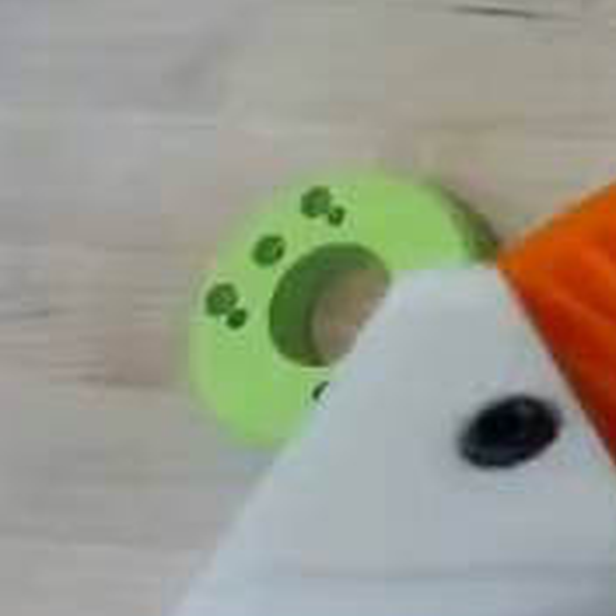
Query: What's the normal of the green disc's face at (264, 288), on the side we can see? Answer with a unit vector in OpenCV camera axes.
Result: (-0.51, -0.22, -0.83)
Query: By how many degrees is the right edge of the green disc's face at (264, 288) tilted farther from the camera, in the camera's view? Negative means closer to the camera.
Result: -33
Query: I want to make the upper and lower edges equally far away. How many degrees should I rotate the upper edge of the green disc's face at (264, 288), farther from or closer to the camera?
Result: Turn it closer to the camera by 16 deg
